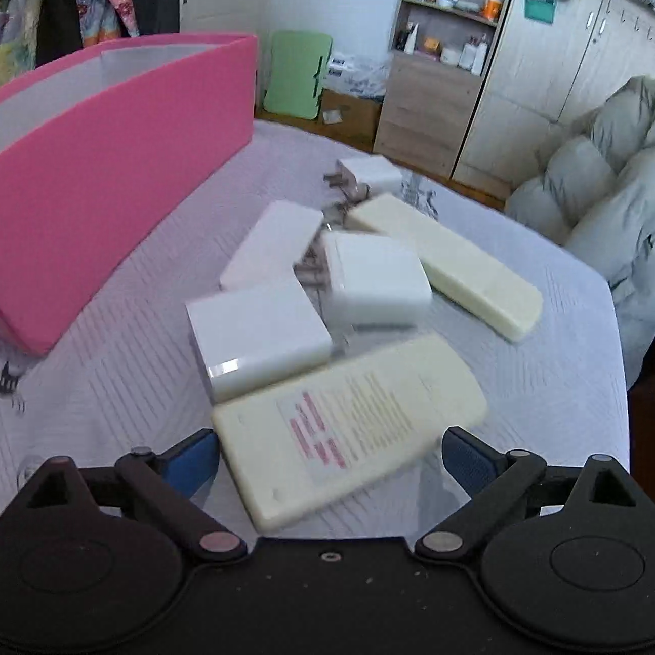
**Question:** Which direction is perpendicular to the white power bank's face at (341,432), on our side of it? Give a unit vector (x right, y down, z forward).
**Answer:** [0.16, -0.59, -0.79]

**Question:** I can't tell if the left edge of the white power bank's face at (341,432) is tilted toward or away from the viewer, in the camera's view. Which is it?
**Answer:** Toward

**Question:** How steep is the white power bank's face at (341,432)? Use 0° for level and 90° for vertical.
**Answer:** 3 deg

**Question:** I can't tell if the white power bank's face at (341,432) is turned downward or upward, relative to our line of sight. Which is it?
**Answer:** Up

